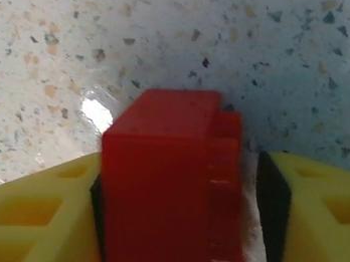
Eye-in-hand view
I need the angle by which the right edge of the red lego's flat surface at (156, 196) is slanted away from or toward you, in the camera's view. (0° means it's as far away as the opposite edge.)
Toward by 10 deg.
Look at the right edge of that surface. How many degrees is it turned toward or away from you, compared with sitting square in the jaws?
Toward by 5 deg.
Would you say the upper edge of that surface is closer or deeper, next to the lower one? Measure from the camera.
Closer.
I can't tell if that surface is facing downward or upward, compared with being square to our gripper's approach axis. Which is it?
Up.
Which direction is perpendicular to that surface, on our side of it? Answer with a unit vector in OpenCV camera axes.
[-0.11, 0.36, -0.92]
